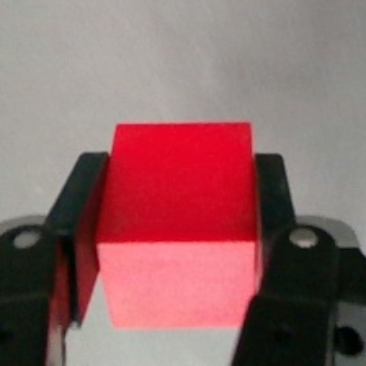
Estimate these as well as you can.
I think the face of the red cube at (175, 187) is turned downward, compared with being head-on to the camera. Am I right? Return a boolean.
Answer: False
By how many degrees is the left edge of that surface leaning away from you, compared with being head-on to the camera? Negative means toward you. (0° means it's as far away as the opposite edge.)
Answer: 3
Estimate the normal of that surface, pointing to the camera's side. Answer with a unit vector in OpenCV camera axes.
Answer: (-0.03, -0.64, -0.77)
